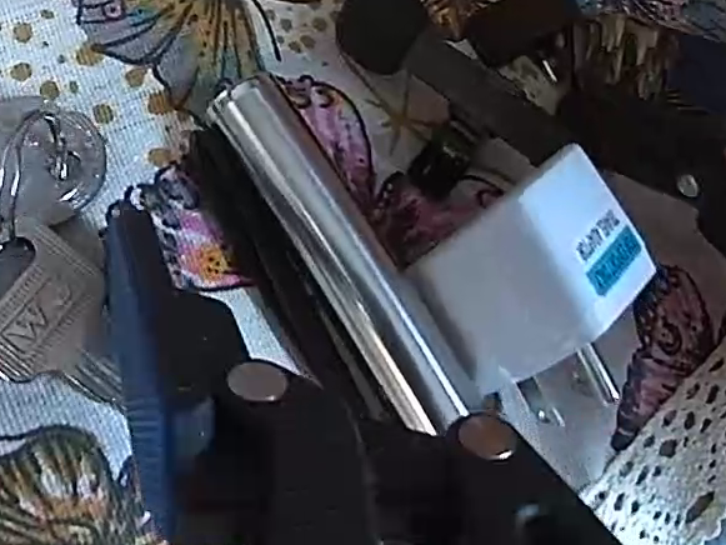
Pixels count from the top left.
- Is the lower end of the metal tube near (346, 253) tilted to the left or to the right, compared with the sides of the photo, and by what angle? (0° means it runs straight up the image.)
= Right by 31°
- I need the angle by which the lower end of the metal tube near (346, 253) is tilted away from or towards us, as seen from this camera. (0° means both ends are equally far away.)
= Towards by 5°
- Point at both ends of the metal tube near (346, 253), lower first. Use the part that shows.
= (447, 427) and (236, 82)
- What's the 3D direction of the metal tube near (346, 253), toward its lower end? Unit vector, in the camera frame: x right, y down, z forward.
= (0.54, 0.84, -0.05)
